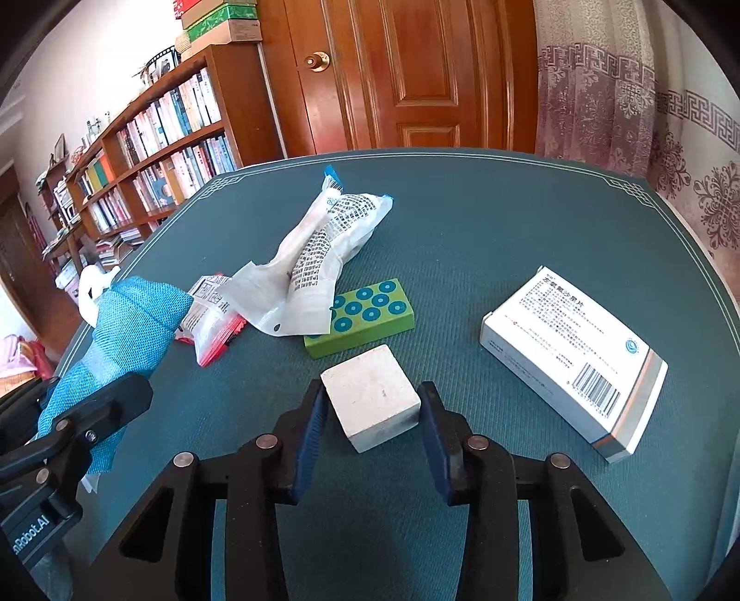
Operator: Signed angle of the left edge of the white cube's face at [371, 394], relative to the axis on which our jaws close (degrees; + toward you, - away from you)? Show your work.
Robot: Normal (right, down, forward): x=-0.10, y=-0.70, z=-0.71
Line between the fingertips: x=1.00, y=0.00, z=0.00
Result: -6
